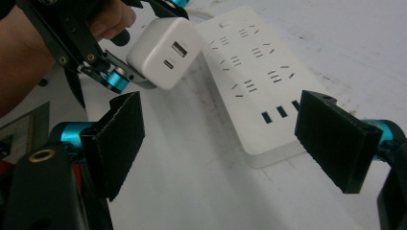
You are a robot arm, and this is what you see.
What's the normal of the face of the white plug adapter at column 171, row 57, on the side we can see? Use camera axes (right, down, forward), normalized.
[0.45, 0.31, -0.84]
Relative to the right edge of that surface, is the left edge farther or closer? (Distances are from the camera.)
closer
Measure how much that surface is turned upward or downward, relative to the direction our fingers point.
downward by 2°
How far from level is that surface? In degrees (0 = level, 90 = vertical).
69°
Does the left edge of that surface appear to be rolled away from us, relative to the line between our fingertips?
no
